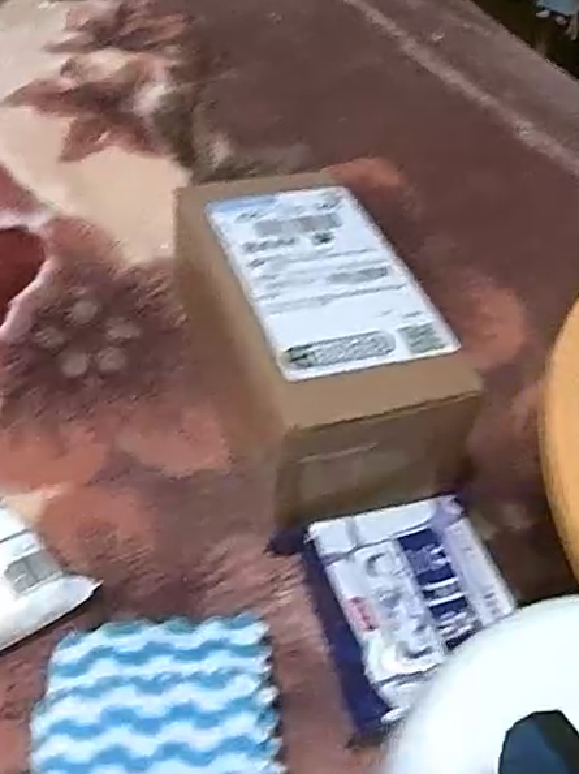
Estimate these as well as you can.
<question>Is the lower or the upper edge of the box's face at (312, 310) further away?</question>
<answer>upper</answer>
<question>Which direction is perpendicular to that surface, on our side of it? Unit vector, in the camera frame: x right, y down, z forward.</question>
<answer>[0.06, -0.69, -0.72]</answer>
